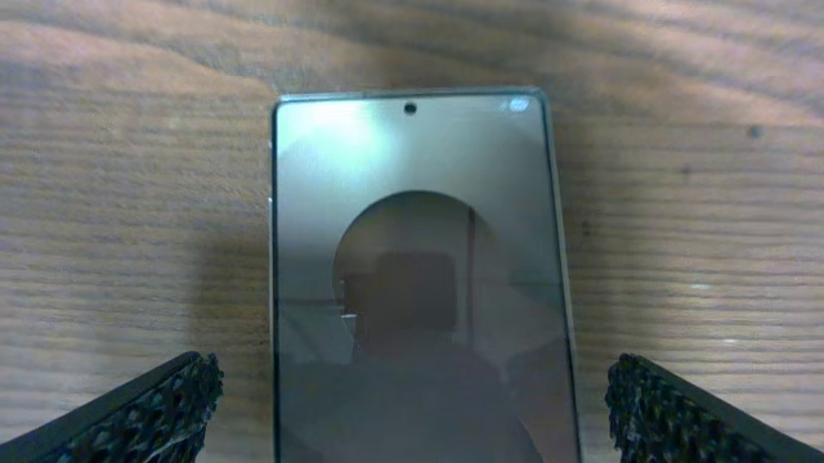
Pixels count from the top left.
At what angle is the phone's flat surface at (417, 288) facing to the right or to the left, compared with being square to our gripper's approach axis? To the right by 5°.
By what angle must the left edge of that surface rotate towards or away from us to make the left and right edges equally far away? Turn it away from us by 4°.
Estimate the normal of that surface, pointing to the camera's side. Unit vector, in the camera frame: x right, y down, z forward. (0.06, -0.13, -0.99)
